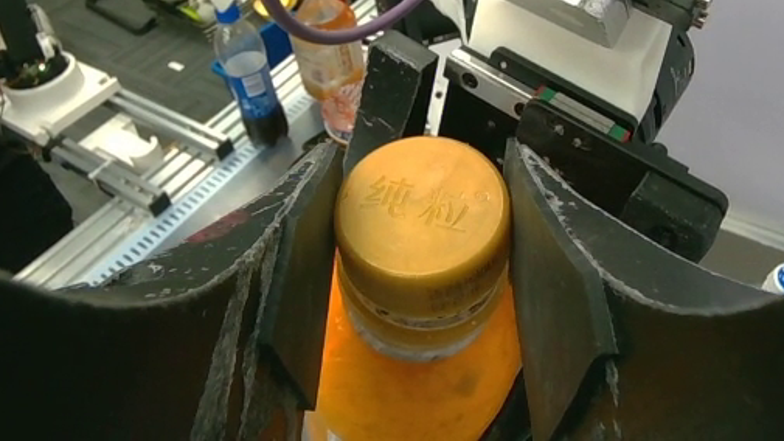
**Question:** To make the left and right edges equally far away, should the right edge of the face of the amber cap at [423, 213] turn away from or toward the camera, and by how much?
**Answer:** Turn it away from the camera by 3°.

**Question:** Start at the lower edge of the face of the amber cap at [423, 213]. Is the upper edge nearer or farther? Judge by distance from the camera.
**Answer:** Farther.

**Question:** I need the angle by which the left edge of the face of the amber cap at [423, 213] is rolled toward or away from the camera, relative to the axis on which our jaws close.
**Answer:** Away by 2°.

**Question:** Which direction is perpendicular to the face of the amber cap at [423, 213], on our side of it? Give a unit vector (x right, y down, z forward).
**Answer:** (-0.07, -0.58, -0.81)

